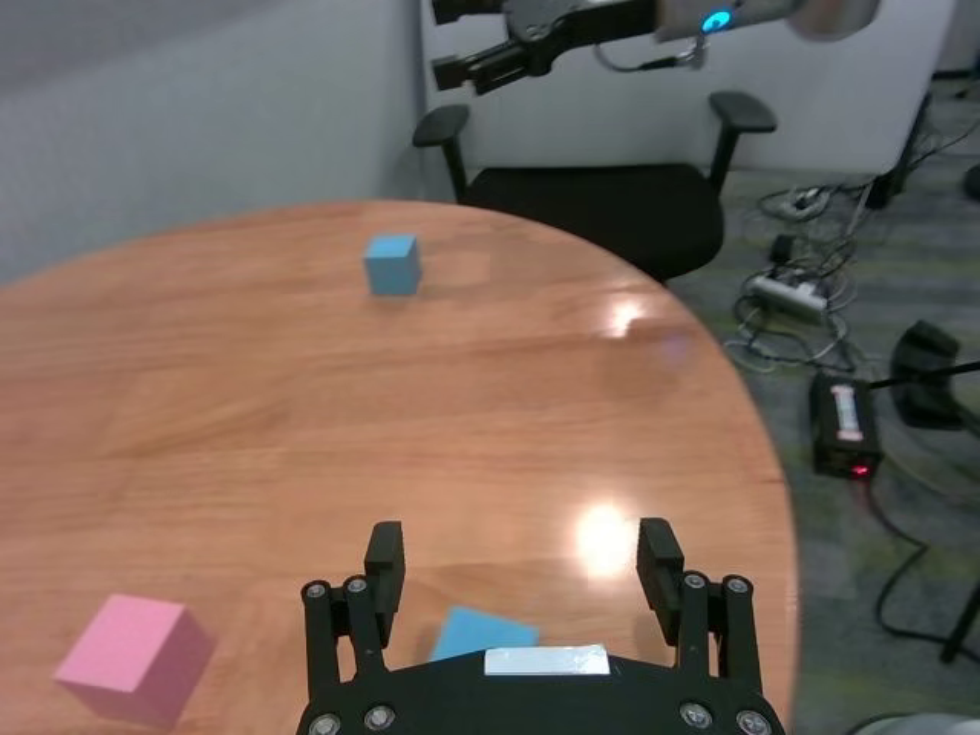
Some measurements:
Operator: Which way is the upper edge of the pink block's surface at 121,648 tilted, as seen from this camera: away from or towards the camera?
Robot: Away
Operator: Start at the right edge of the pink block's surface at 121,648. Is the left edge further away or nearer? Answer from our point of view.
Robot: Further away
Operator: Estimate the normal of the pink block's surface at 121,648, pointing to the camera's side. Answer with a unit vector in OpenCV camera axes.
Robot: (-0.08, -0.77, -0.63)
